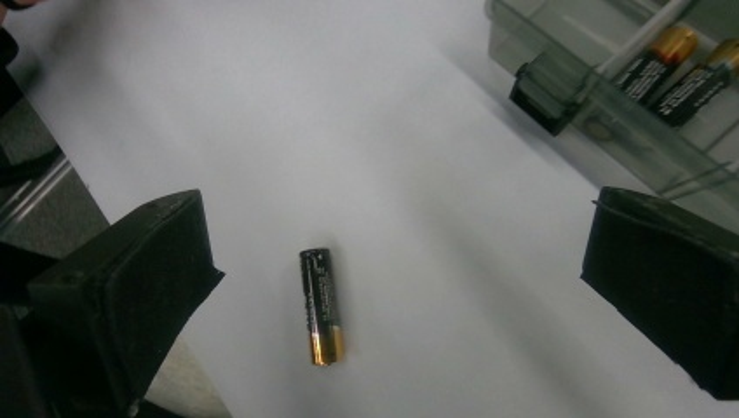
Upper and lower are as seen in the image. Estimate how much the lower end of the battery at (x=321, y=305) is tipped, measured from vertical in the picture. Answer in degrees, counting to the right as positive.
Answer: 8
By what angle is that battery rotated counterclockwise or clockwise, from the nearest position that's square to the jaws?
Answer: 11 degrees counterclockwise
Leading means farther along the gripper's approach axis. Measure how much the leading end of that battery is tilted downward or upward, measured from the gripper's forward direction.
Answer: 63 degrees upward
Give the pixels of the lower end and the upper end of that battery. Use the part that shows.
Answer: (x=330, y=364) and (x=313, y=249)
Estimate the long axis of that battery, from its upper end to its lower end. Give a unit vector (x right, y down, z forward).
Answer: [0.17, 0.97, -0.15]
